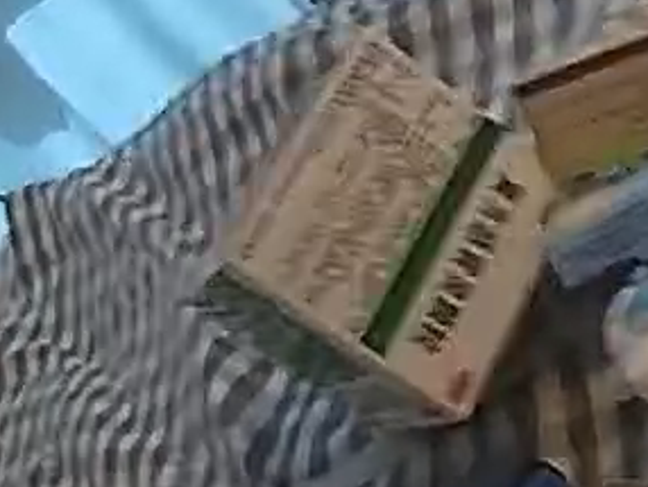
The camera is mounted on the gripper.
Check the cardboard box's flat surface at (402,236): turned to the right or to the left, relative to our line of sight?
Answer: Right
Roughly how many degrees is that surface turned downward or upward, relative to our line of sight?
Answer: 10 degrees up
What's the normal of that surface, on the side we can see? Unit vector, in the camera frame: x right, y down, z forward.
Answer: (0.20, -0.16, -0.97)
